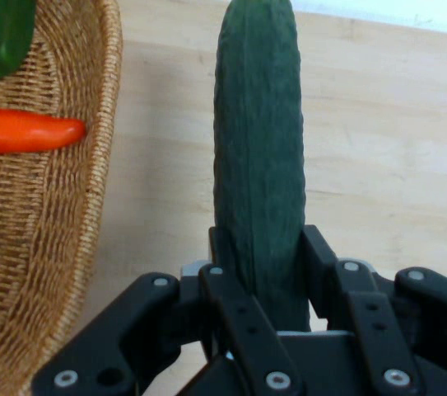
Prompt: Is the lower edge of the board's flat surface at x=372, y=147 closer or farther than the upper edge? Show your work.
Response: Normal (right, down, forward): [0.15, -0.27, -0.95]
Result: closer

